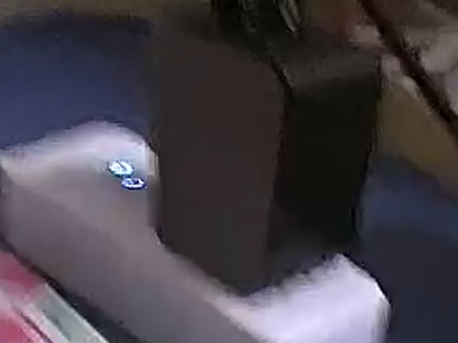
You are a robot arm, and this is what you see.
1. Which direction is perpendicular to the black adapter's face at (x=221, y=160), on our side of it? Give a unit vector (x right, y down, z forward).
(-0.65, 0.29, -0.70)
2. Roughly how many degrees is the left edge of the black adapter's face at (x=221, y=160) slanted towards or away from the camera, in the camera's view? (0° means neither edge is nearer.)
away by 43°
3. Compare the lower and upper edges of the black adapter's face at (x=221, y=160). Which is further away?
lower
